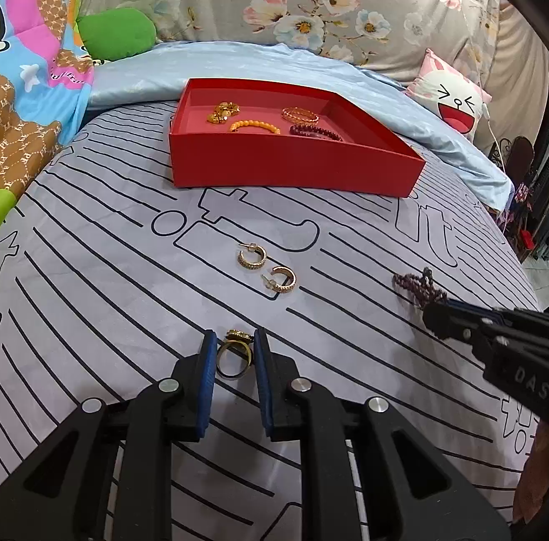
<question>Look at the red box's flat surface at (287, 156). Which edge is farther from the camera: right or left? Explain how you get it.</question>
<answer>Normal (right, down, forward): [0.18, 0.82, -0.54]
Result: right</answer>
